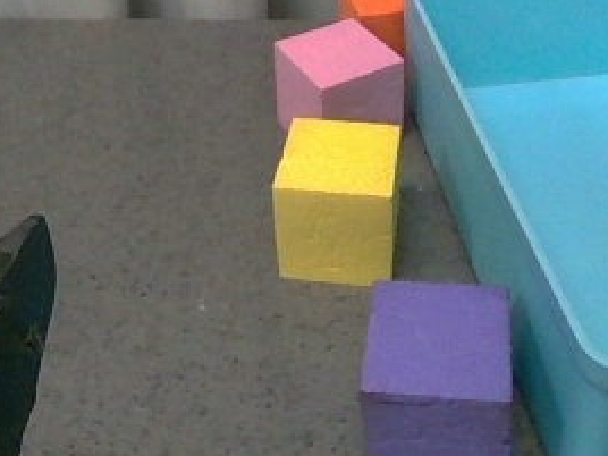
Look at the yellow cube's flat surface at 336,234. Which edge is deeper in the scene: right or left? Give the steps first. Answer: Normal (right, down, forward): [-0.17, 0.71, -0.68]
Result: The left edge
